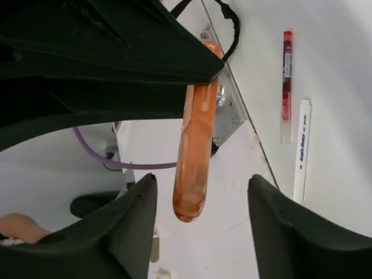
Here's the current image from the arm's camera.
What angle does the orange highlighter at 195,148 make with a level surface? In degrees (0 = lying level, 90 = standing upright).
14 degrees
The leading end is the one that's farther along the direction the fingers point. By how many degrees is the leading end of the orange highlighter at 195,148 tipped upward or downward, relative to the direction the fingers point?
20 degrees upward
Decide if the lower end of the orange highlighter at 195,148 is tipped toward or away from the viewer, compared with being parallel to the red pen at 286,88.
toward the viewer
